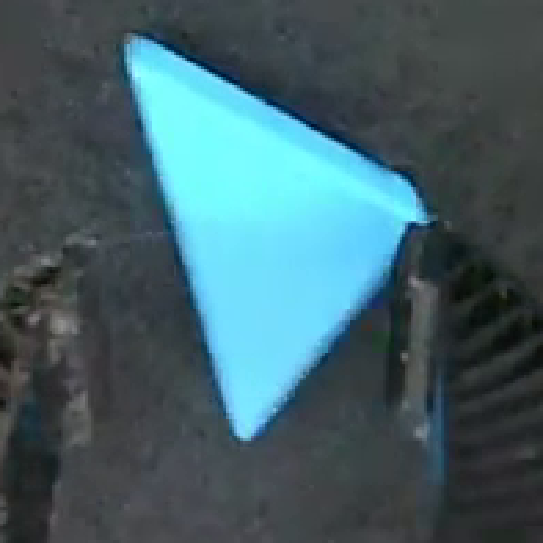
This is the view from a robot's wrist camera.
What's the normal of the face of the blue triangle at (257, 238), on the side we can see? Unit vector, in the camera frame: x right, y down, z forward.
(0.06, 0.49, -0.87)
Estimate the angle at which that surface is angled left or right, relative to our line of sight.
right by 4°
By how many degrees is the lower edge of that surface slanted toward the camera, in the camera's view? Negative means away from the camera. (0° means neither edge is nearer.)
-28
